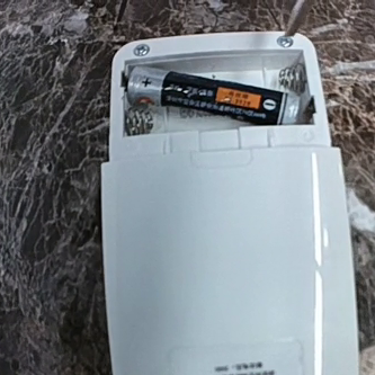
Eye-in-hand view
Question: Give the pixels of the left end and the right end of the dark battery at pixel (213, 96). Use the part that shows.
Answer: (126, 81) and (300, 116)

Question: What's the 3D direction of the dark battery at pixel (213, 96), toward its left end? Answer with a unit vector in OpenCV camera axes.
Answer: [-0.95, -0.23, 0.20]

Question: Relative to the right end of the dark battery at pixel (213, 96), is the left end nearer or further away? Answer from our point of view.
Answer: Further away

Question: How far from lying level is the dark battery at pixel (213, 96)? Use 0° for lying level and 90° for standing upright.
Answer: 5 degrees

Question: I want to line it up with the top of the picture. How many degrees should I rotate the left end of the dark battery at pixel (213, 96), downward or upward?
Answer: Turn it down by 11 degrees

